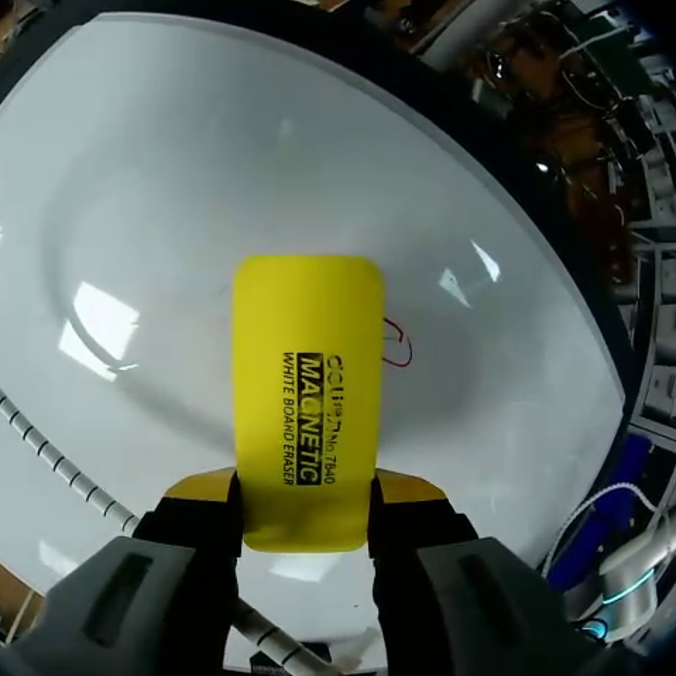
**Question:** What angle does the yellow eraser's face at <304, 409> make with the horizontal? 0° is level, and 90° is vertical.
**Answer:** 9 degrees

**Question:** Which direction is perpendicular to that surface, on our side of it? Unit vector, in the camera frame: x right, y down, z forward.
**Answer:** [0.15, 0.01, -0.99]

